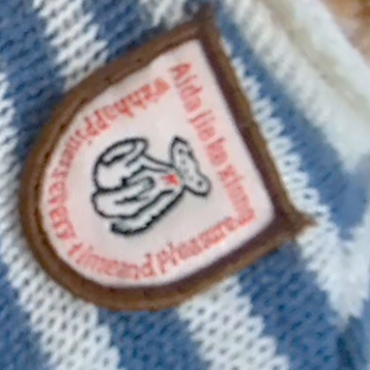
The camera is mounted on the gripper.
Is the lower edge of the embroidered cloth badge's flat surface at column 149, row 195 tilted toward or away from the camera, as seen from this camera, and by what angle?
Away from the camera by 2 degrees
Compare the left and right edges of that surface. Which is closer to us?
The left edge
